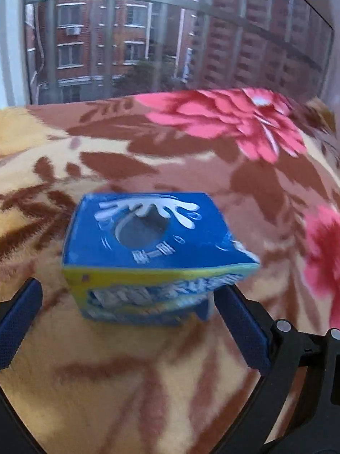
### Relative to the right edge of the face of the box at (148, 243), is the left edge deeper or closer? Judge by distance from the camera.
Closer

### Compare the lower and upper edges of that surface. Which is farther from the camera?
Upper

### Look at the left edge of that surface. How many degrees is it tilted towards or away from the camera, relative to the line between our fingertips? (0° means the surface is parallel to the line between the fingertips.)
Towards by 2 deg

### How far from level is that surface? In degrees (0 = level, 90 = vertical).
5 deg

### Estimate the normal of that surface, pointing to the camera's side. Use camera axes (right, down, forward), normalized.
(0.18, -0.67, -0.72)

